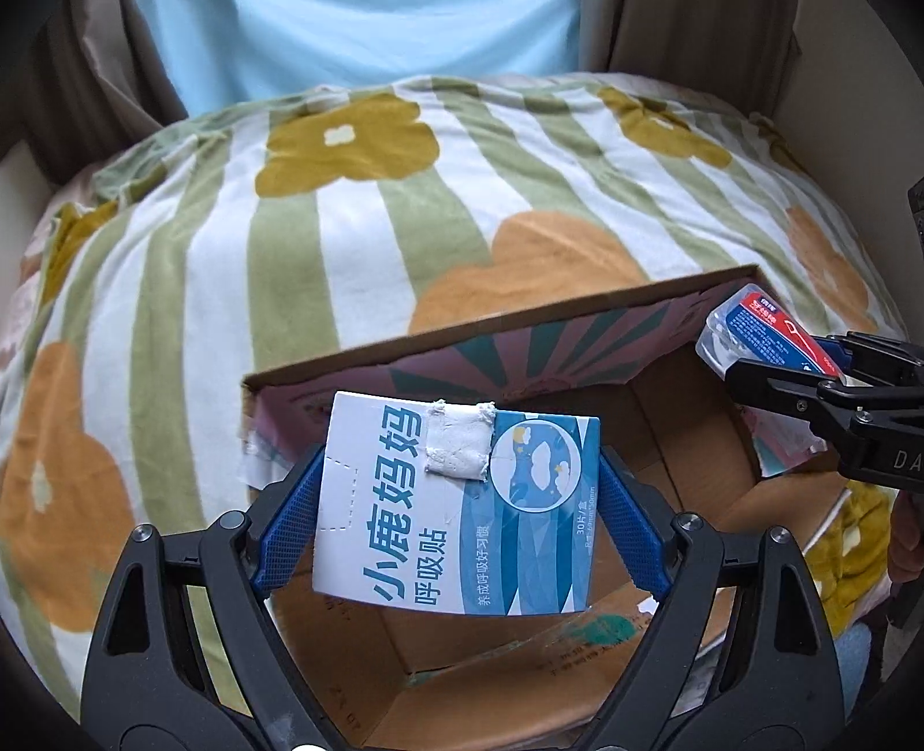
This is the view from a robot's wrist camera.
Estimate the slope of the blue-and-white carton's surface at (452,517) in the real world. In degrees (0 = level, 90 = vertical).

6°

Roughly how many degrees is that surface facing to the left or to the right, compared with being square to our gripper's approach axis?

4° right

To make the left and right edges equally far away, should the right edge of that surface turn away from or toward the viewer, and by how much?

Turn it 2° toward the viewer

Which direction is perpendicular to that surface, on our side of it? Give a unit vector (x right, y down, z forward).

(0.07, -0.31, -0.95)

